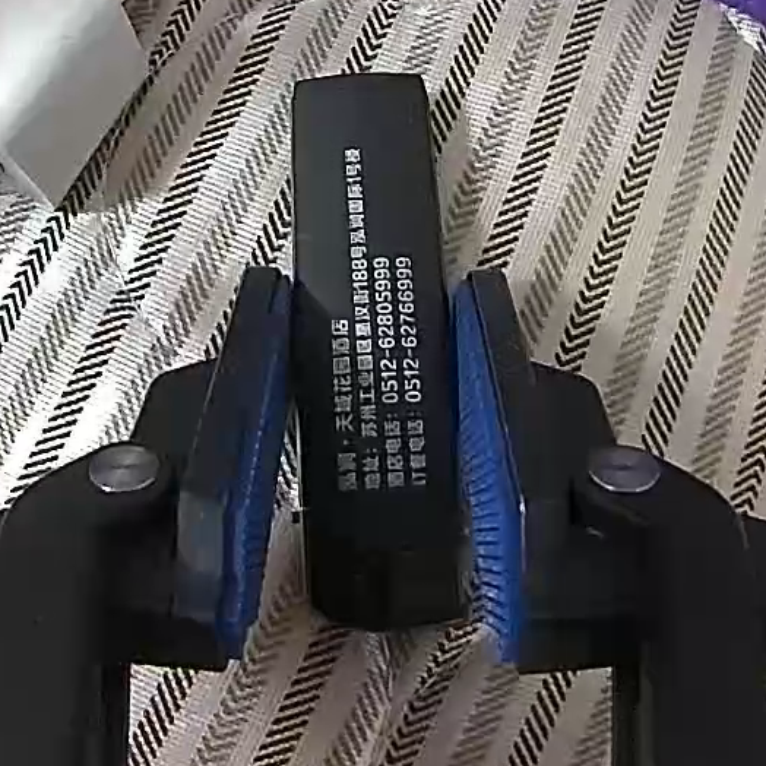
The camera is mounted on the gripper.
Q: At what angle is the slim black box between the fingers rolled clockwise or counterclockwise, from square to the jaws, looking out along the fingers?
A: counterclockwise by 5°
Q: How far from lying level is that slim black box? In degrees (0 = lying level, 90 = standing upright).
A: 0°
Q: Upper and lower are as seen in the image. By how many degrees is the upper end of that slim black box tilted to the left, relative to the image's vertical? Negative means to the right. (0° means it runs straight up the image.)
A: 3
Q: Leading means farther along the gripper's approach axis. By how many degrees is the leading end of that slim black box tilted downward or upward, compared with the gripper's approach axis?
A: upward by 47°
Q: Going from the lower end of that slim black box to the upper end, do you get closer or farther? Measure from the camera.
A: farther
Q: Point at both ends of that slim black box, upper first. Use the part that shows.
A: (358, 74) and (391, 630)
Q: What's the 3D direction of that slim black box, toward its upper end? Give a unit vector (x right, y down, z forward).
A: x=-0.06, y=-0.99, z=0.15
